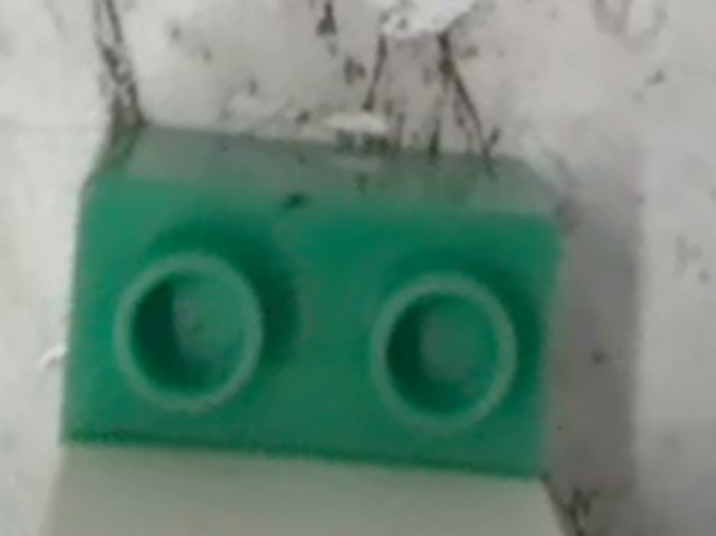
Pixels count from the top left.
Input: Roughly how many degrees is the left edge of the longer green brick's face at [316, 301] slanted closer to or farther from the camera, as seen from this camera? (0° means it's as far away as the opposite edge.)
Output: closer by 2 degrees
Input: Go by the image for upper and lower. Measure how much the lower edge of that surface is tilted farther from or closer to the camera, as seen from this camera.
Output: farther by 15 degrees
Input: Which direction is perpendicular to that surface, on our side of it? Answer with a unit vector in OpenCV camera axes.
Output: [0.06, 0.24, -0.97]
